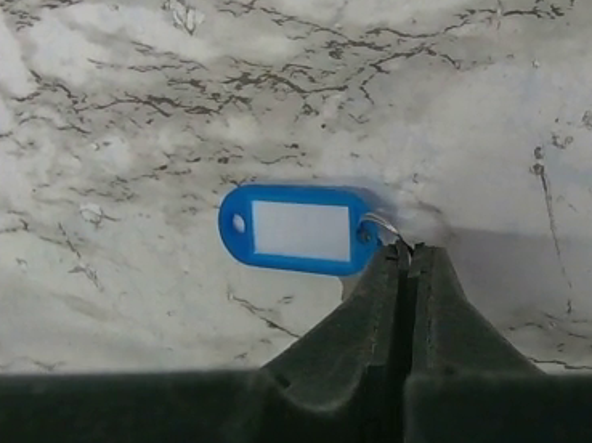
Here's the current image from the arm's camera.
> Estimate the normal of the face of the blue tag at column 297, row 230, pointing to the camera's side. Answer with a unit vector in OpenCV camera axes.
(-0.47, 0.24, -0.85)
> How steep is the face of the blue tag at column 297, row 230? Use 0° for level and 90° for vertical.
5°
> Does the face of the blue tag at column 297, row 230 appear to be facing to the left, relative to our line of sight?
yes
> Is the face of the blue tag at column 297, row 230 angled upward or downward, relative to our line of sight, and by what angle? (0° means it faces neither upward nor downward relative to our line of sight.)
downward by 17°
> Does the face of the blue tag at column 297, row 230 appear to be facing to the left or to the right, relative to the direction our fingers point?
to the left
